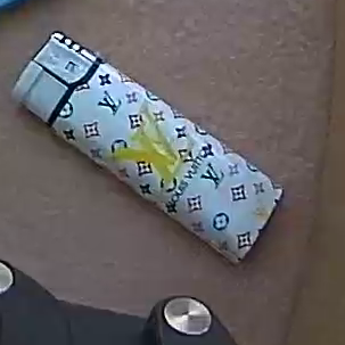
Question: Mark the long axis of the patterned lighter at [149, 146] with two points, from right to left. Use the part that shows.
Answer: [260, 235] and [32, 58]

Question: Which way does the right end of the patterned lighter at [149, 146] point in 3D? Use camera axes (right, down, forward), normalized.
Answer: (0.80, 0.60, 0.06)

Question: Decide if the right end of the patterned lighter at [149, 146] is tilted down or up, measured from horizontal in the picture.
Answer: Down

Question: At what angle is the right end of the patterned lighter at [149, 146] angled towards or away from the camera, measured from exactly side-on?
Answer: Away from the camera by 1°

